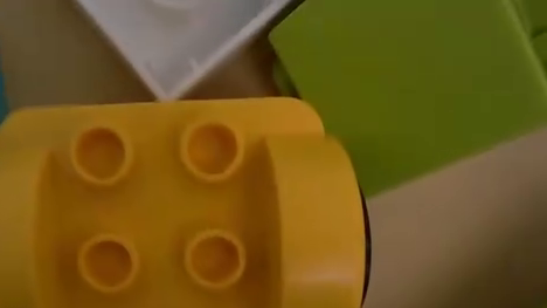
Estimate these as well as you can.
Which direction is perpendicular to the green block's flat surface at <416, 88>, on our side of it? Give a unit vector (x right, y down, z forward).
[-0.48, 0.28, -0.83]
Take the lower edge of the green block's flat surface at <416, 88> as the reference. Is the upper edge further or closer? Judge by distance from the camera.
closer
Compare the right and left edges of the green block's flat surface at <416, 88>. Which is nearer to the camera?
the right edge
